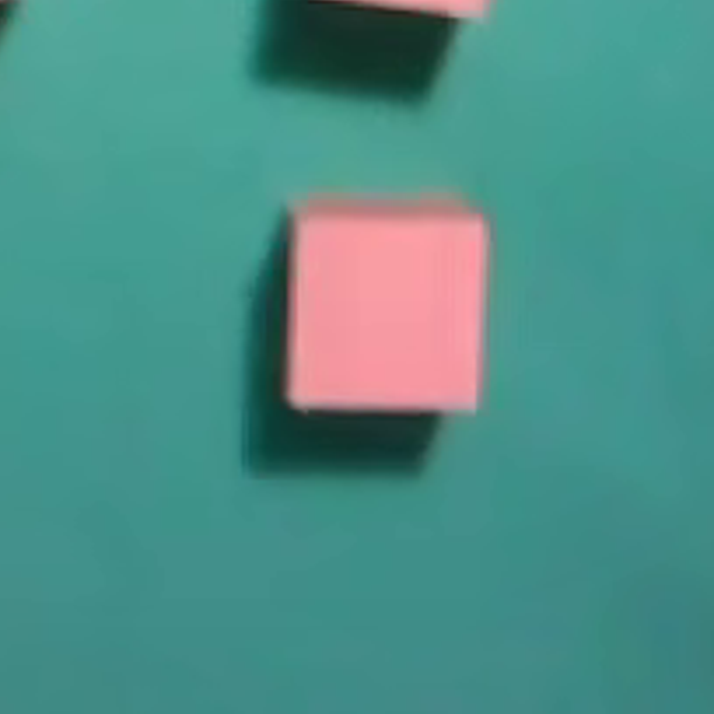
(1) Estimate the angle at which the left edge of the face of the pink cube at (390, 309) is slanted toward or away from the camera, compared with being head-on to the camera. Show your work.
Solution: Normal (right, down, forward): [0.09, 0.22, -0.97]
Result: 6° toward the camera
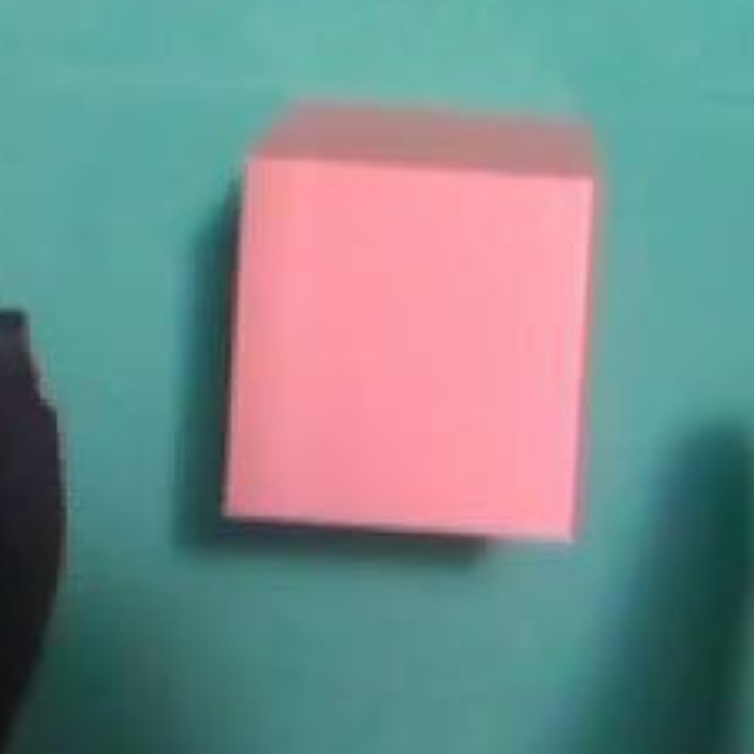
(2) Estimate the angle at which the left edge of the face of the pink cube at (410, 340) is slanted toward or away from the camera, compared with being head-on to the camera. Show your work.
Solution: Normal (right, down, forward): [-0.10, 0.31, -0.95]
Result: 5° away from the camera
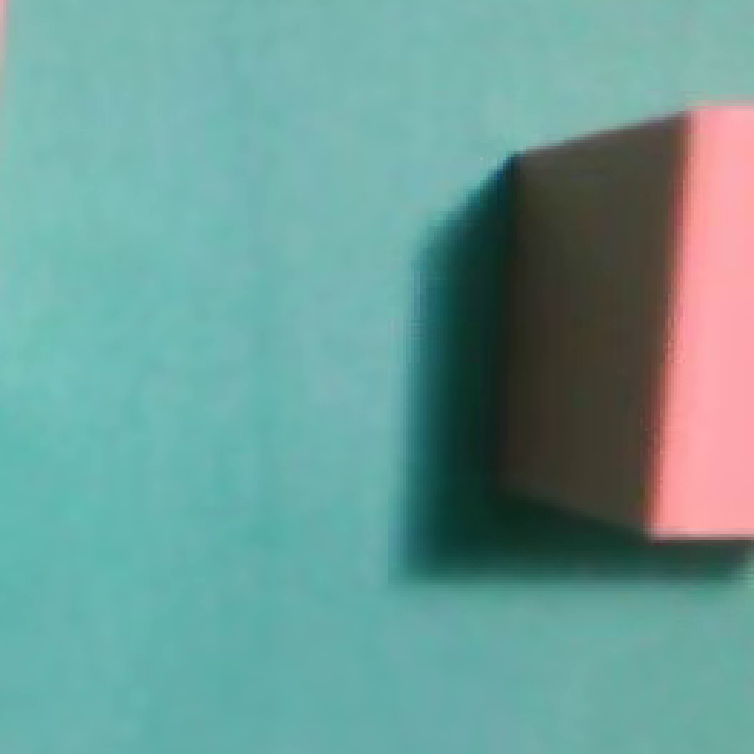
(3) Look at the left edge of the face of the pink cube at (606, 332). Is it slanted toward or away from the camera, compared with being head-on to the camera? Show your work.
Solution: Normal (right, down, forward): [-0.94, -0.02, -0.34]
Result: away from the camera
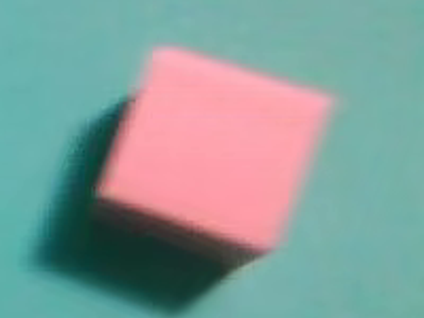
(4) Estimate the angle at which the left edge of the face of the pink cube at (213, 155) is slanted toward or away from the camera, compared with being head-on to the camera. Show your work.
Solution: Normal (right, down, forward): [0.11, -0.09, -0.99]
Result: 6° toward the camera
